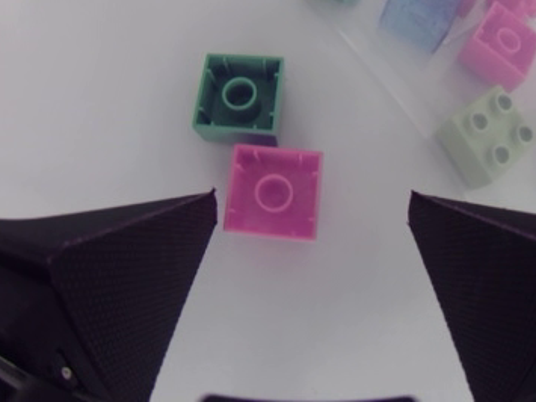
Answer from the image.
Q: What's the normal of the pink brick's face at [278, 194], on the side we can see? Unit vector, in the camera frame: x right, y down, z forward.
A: x=-0.17, y=-0.11, z=-0.98
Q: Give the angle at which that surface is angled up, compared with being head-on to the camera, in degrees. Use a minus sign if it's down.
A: 8
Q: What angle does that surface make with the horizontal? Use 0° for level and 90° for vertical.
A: 4°
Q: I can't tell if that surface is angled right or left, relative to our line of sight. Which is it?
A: left
